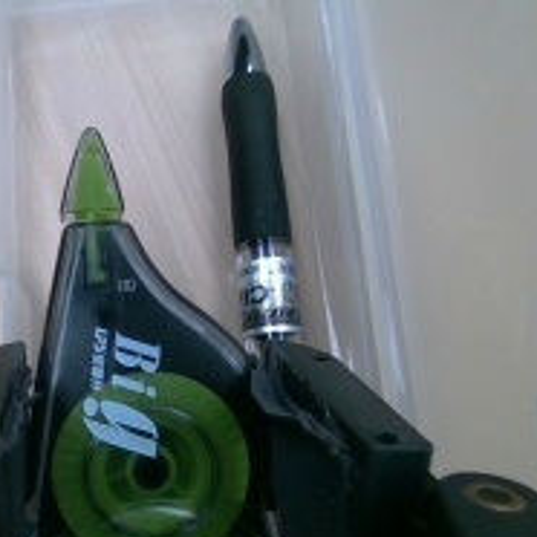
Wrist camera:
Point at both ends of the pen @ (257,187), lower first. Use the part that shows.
(271,341) and (241,18)
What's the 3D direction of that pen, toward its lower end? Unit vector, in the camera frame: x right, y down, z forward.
(0.10, 0.94, -0.32)
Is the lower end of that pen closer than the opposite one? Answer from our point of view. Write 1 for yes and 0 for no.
1
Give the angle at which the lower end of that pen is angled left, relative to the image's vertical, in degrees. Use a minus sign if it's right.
-5
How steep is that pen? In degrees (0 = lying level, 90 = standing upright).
2°
